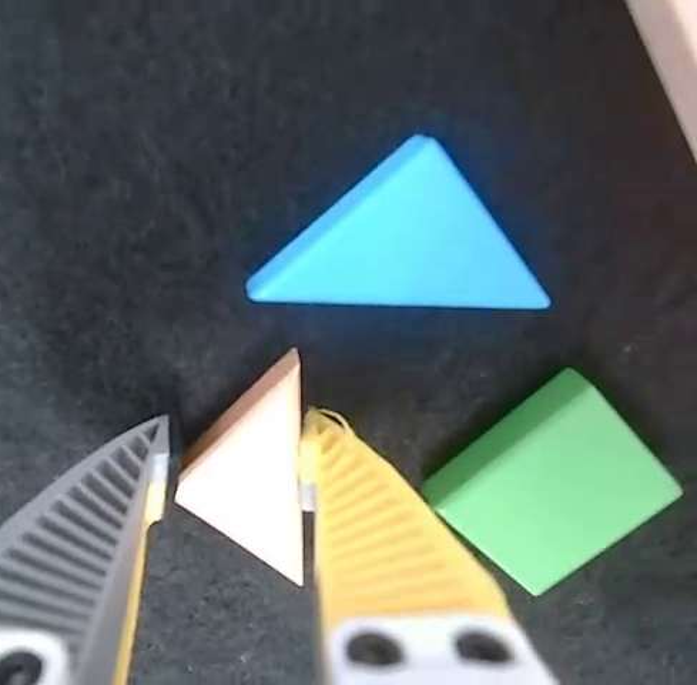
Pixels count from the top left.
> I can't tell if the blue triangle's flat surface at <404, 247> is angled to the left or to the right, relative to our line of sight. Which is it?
Right.
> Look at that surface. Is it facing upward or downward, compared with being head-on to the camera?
Down.
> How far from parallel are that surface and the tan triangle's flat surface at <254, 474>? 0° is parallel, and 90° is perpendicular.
7°.
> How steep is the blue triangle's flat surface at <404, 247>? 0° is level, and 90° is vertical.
5°.
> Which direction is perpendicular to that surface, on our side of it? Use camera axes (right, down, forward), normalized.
[0.25, 0.51, -0.83]
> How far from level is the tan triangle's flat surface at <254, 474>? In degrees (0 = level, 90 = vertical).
3°.
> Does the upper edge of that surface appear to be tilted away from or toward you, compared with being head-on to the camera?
Toward.
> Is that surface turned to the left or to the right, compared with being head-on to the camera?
Right.
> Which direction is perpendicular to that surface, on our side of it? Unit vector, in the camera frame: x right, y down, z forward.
[0.30, 0.40, -0.86]
